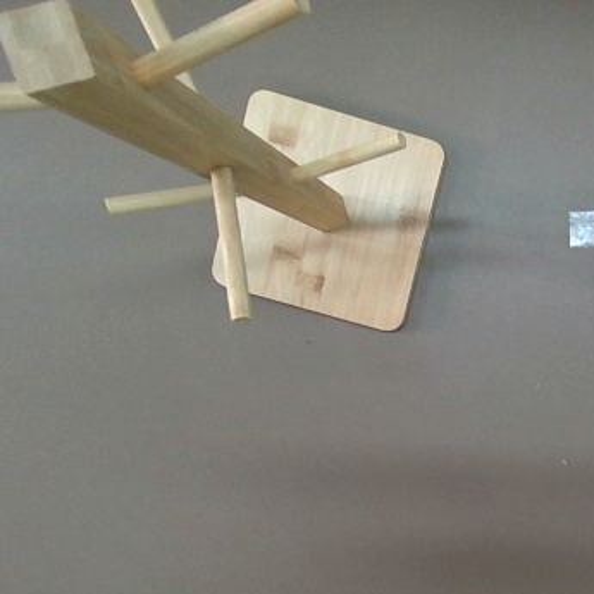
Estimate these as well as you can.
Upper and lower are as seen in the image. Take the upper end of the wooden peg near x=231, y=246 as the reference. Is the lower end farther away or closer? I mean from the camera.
Closer.
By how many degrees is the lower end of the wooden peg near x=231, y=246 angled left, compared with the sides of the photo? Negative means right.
-8
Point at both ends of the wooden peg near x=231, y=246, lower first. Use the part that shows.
x=242, y=320 and x=220, y=167
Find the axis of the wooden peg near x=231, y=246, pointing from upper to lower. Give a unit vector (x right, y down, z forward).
x=0.11, y=0.91, z=-0.40
